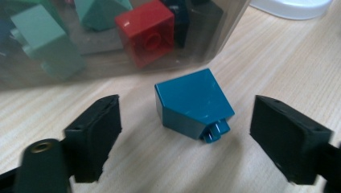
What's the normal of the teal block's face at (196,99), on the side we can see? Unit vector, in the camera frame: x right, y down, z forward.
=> (0.02, -0.43, -0.90)
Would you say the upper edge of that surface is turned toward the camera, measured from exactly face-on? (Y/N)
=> N
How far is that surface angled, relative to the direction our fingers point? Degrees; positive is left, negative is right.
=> -1
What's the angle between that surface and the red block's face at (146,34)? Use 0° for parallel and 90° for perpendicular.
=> 89°
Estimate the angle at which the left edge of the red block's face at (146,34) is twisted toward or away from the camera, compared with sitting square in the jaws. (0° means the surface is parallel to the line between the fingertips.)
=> 11° toward
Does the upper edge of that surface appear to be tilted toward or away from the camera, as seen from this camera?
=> toward
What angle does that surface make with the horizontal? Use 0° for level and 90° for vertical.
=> 88°
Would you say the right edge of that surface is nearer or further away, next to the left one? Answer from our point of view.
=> further away
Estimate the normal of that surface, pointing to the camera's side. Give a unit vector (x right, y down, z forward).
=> (0.18, 0.90, -0.40)
